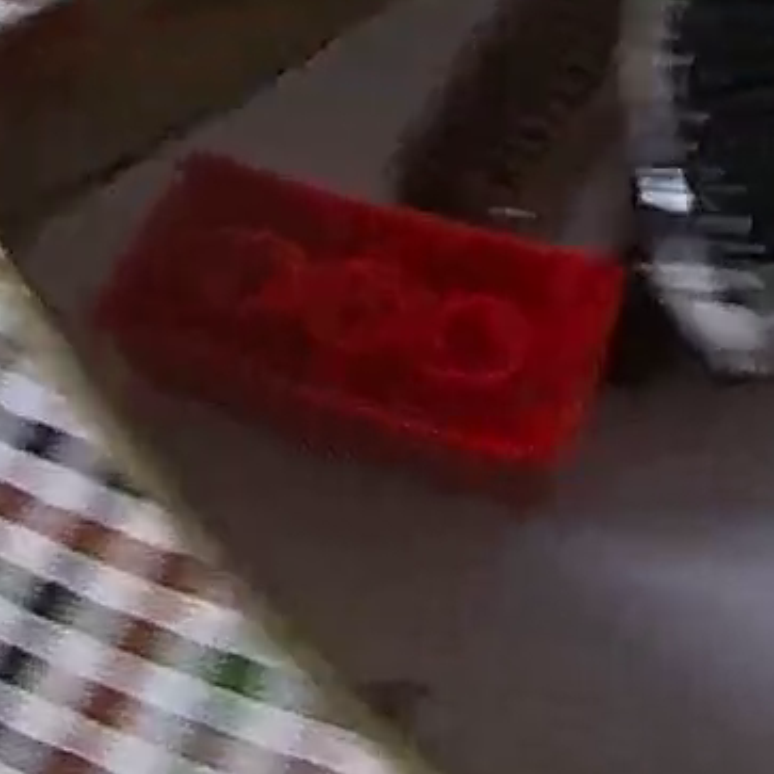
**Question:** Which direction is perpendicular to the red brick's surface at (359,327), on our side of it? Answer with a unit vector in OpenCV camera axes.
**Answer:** x=-0.10, y=-0.35, z=-0.93

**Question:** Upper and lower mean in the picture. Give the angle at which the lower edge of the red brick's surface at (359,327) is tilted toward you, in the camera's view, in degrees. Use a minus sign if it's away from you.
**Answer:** 23

